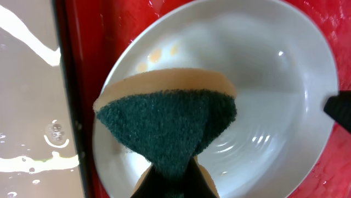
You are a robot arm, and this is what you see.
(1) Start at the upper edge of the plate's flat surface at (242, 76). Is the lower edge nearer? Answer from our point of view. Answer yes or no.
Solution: No
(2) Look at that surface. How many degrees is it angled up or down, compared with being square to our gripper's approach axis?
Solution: Up by 8 degrees
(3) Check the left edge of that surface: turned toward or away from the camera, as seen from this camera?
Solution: Toward the camera
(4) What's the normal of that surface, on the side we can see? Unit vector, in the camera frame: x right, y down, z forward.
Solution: x=0.20, y=0.30, z=-0.93
